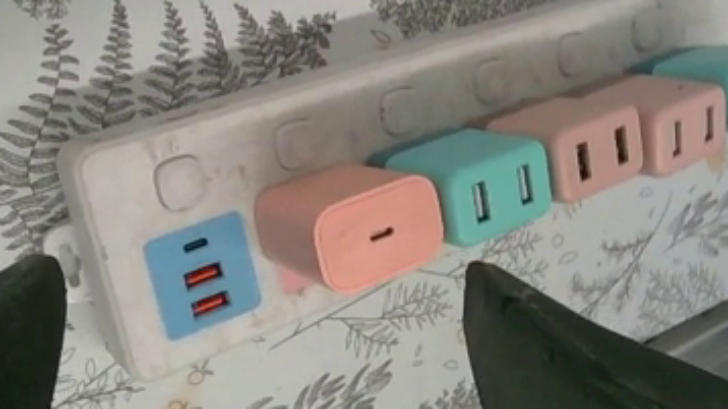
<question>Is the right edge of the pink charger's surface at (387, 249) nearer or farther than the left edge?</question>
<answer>farther</answer>
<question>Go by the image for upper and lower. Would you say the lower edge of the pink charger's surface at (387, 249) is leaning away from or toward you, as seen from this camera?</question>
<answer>away</answer>
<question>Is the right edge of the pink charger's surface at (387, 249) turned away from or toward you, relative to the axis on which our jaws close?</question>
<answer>away</answer>
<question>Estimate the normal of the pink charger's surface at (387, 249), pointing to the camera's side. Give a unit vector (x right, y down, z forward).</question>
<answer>[0.52, 0.14, -0.84]</answer>
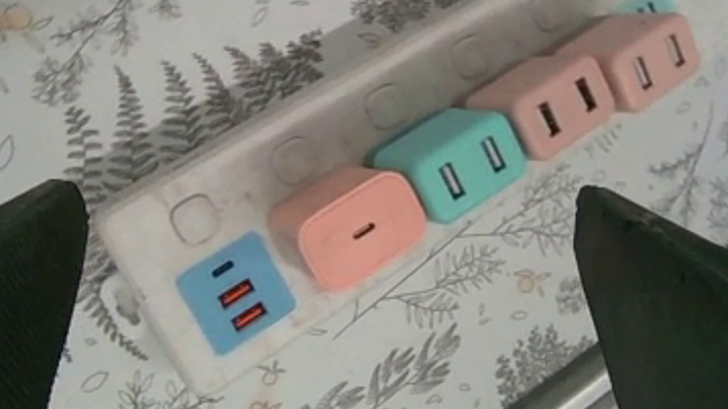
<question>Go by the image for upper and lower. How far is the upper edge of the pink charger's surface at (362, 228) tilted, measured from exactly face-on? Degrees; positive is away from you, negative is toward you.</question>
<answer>-9</answer>
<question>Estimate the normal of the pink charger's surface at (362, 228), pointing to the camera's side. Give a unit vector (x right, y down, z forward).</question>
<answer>[0.35, 0.12, -0.93]</answer>
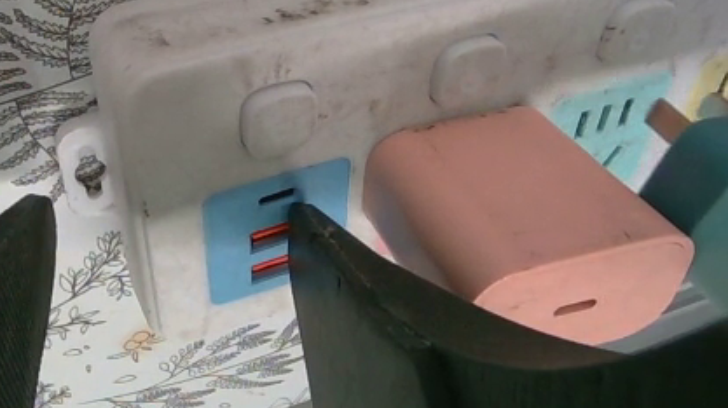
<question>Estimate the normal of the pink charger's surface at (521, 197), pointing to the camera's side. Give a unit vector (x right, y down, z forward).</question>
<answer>[0.07, -0.73, -0.68]</answer>
